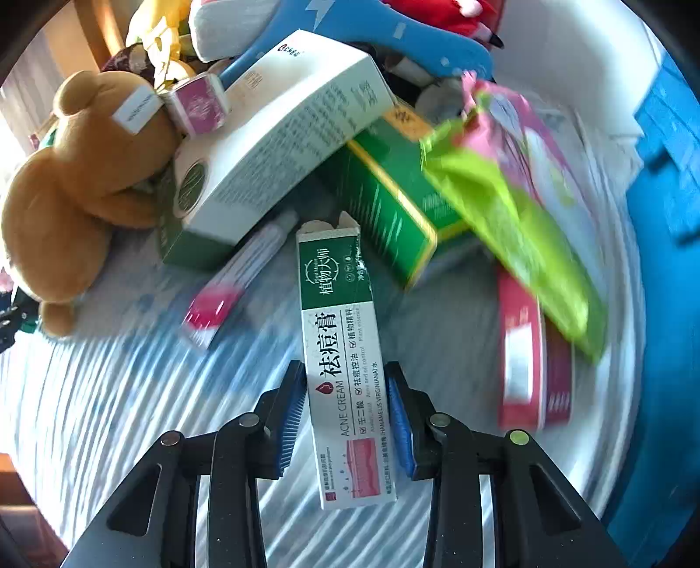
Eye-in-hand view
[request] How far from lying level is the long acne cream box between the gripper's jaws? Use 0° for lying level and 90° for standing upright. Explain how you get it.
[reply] Ends: upper <326, 213>; lower <362, 508>
Axis, lower to upper (right, down, forward): [-0.12, -0.92, 0.36]
Up: [0.01, -0.38, -0.93]
Result: 1°
